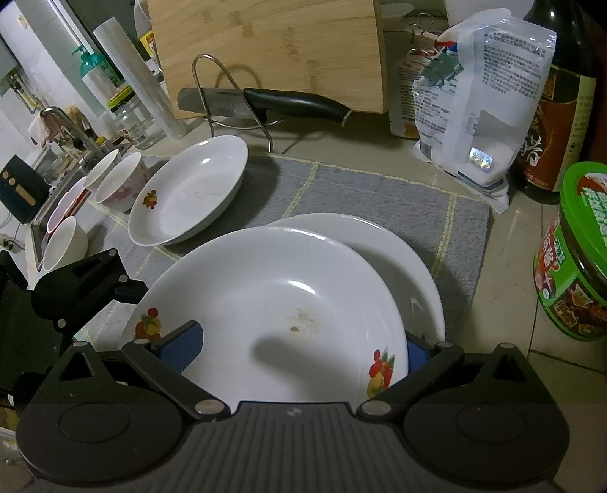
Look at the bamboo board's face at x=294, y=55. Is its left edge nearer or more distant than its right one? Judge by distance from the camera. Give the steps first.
Normal (right, down, forward): x=-0.56, y=0.56, z=-0.61
Result: More distant
